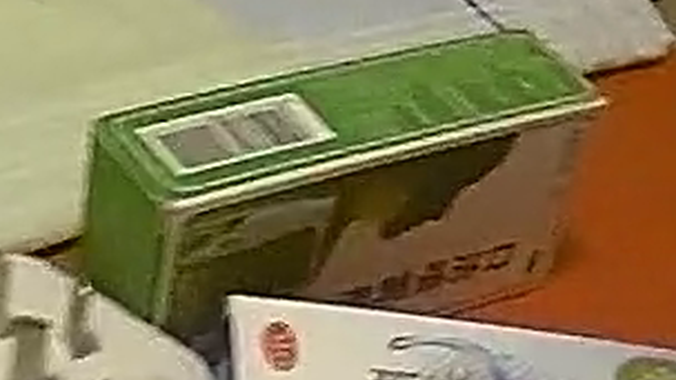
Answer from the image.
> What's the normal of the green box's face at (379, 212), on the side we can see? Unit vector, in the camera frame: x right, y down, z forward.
x=0.57, y=0.56, z=-0.60
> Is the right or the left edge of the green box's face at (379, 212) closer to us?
Left
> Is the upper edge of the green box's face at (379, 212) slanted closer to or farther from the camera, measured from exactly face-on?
Closer
